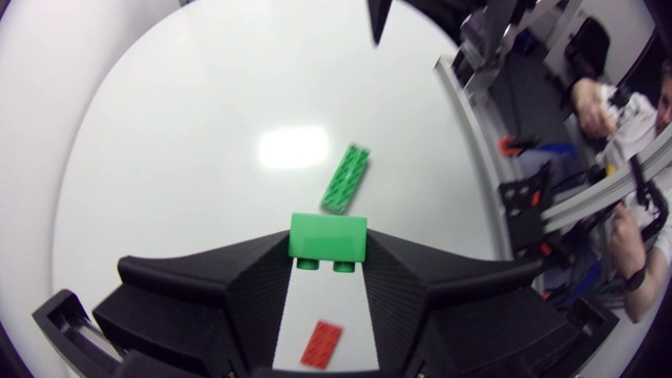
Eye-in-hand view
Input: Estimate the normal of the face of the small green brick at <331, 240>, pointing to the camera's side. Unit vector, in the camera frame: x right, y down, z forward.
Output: [-0.02, -0.22, -0.98]
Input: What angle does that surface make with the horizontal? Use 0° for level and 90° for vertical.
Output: 9°
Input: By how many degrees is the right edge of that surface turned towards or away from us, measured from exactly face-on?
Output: 2° towards us
